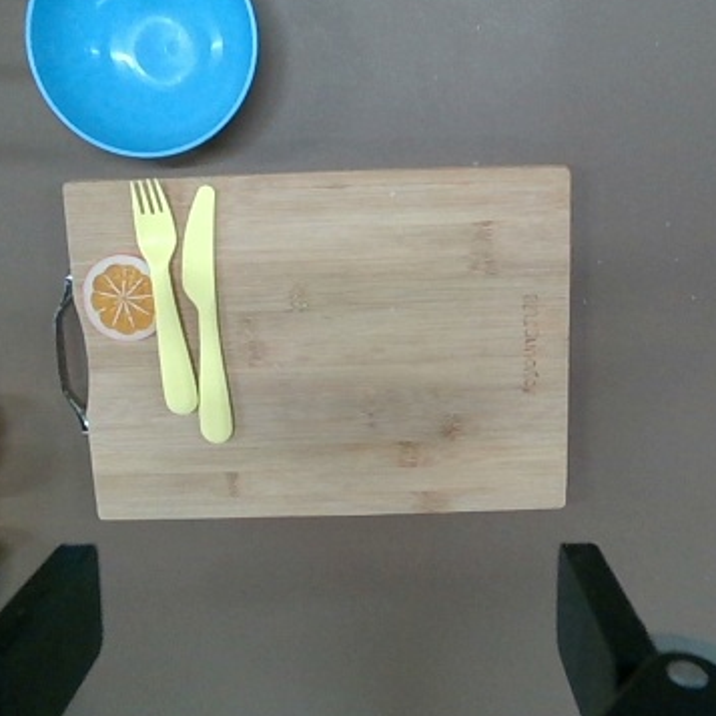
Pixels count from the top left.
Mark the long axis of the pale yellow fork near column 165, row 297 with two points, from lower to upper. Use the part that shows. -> column 182, row 415 and column 148, row 179
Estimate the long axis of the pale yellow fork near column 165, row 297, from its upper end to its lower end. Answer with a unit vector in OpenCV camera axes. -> [0.11, 0.96, 0.25]
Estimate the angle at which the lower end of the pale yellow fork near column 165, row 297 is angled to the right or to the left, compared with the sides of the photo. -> 8 degrees to the right.
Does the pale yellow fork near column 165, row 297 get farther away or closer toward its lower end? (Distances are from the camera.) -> Farther away.
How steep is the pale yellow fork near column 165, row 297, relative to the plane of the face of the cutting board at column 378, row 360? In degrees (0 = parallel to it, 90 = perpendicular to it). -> 2 degrees.
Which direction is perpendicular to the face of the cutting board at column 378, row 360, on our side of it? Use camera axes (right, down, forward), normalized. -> [-0.03, 0.29, -0.96]
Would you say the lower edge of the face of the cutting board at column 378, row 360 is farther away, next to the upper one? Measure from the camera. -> Yep.
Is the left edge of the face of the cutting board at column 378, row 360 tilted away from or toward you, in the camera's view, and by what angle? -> 0 degrees.
